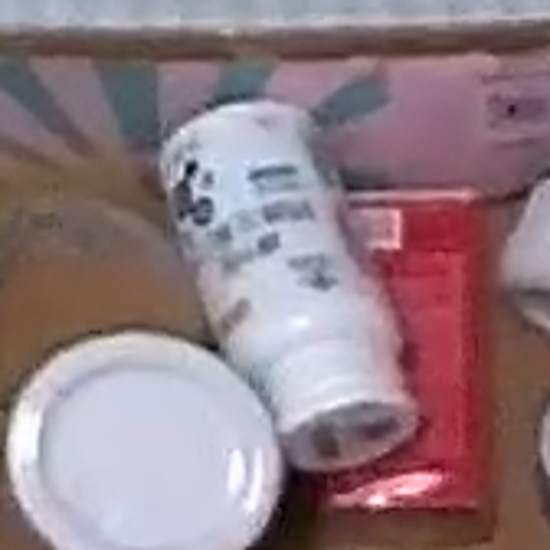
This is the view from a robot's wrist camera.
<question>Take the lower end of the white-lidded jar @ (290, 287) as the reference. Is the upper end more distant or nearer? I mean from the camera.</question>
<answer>More distant.</answer>
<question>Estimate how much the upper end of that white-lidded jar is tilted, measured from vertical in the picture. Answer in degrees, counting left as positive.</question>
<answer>21</answer>
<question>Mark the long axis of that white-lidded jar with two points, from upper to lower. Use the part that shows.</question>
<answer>(221, 104) and (363, 468)</answer>
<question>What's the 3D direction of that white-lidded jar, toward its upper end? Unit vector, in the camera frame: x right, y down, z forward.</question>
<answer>[-0.28, -0.81, 0.51]</answer>
